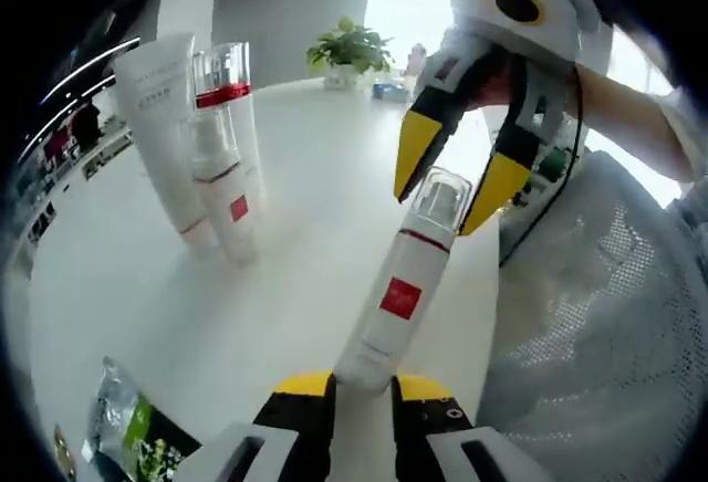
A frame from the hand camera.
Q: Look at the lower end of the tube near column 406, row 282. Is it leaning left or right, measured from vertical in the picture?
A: left
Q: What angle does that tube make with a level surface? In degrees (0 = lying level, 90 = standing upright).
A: 35 deg
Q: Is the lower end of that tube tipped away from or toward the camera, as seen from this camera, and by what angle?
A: toward by 4 deg
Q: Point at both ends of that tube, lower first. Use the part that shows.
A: column 353, row 389 and column 453, row 173
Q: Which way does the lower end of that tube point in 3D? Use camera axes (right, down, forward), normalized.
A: (-0.43, 0.89, -0.12)
